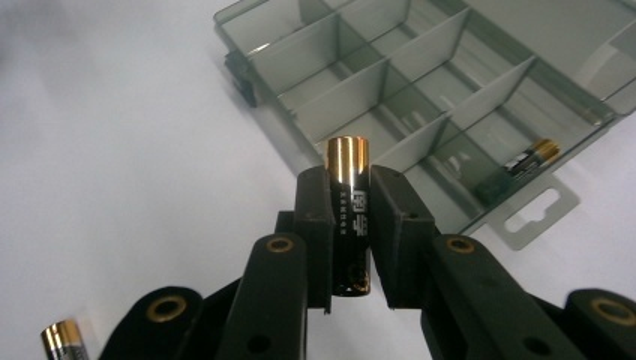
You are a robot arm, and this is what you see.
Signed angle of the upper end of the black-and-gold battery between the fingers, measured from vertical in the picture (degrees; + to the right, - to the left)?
-2
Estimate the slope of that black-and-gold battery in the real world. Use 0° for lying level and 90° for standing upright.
10°
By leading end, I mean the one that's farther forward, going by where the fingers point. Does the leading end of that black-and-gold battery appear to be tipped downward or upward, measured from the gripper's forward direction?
up
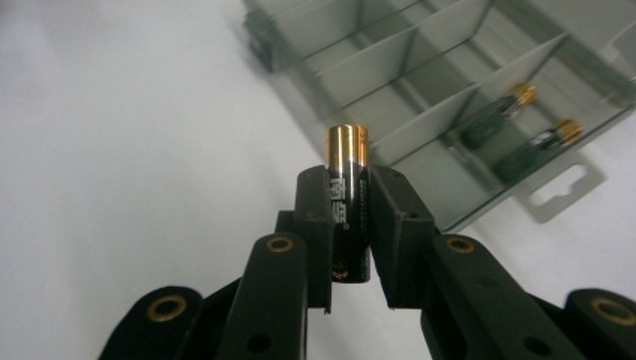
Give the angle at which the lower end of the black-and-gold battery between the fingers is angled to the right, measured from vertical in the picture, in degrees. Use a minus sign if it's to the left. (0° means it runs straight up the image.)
2
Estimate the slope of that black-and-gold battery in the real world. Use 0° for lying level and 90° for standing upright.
16°
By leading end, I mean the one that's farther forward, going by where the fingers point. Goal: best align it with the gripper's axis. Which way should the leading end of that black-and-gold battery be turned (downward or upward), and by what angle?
turn it down by 66°
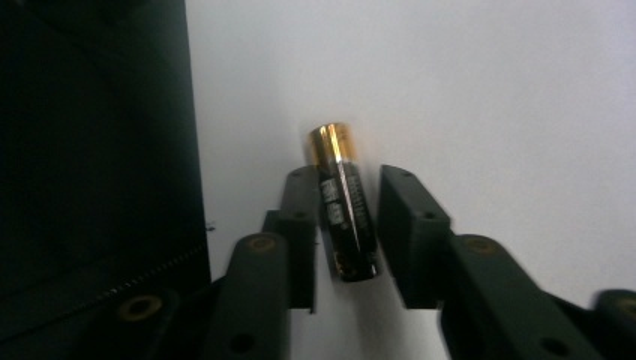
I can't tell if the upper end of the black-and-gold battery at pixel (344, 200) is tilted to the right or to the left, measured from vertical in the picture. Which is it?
left
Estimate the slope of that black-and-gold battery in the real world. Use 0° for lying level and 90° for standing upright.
5°
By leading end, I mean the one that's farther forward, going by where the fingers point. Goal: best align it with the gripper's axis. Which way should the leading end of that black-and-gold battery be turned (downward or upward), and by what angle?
turn it down by 68°
